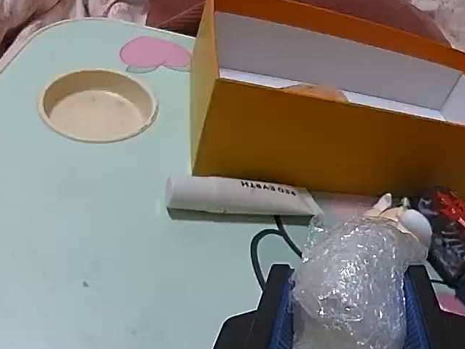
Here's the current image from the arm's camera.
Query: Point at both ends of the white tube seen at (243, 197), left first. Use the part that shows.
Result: (165, 191) and (321, 203)
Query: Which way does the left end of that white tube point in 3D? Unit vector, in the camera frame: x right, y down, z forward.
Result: [-0.96, -0.09, -0.27]
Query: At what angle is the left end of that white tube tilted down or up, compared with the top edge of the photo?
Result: 4° up
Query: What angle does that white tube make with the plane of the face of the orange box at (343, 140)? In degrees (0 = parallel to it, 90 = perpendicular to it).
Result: 3°
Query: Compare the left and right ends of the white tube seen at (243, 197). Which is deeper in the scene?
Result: the right end
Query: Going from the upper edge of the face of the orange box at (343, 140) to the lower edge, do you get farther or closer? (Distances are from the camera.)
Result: farther
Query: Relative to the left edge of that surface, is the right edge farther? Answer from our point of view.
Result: yep
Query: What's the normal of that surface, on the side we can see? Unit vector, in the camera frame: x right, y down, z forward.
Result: [0.09, 0.70, -0.70]
